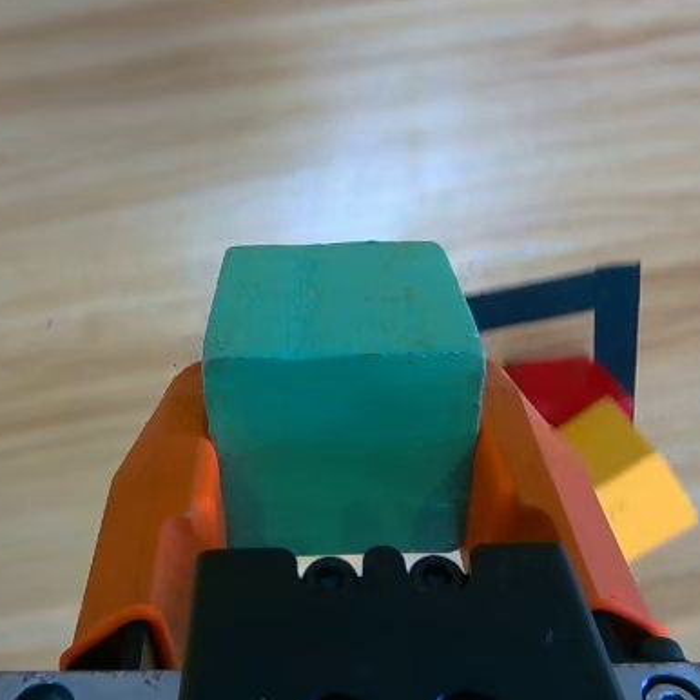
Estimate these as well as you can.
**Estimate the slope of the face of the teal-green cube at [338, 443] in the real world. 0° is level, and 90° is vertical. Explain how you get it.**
Normal (right, down, forward): [0.06, 0.53, -0.85]
Up: [0.14, 0.43, -0.89]
Result: 7°

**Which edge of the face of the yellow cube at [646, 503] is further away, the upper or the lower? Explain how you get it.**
Normal (right, down, forward): [0.16, 0.41, -0.90]
Result: lower

